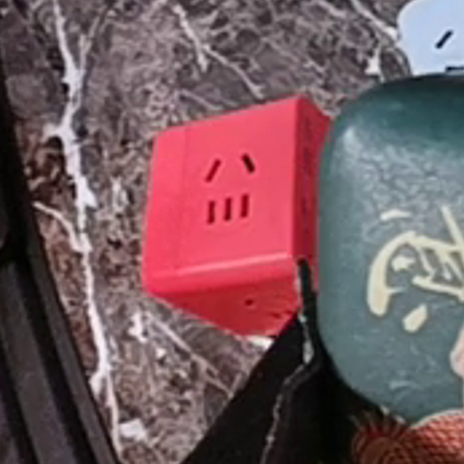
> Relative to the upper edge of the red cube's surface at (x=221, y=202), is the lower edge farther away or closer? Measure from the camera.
closer
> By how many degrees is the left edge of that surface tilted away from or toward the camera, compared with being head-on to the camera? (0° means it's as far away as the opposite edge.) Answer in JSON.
{"direction": "away", "degrees": 39}
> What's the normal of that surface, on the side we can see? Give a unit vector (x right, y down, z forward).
(-0.58, -0.34, -0.74)
